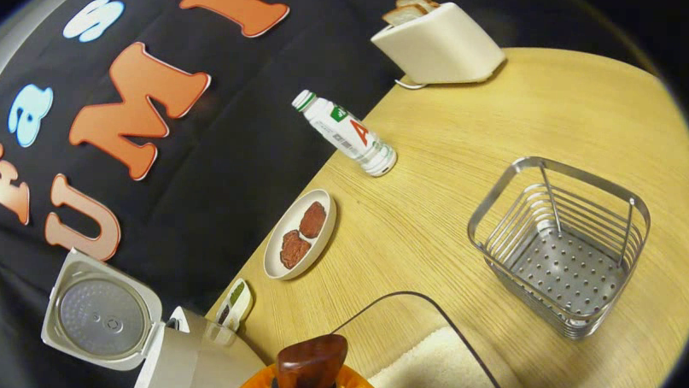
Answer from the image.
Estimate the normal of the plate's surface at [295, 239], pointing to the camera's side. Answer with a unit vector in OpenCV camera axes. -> (-0.71, -0.55, -0.44)
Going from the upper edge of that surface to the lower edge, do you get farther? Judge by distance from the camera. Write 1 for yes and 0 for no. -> 0
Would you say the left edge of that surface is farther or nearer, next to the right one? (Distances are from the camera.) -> farther
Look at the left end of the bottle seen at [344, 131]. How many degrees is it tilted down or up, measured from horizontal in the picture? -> up by 39°
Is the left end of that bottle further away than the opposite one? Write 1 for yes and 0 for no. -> 0
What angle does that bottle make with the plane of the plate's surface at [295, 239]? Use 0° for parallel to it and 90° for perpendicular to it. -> 81°
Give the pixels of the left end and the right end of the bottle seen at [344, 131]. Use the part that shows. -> [297, 96] and [389, 170]
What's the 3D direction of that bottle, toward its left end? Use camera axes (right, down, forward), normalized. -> (-0.70, -0.64, -0.32)
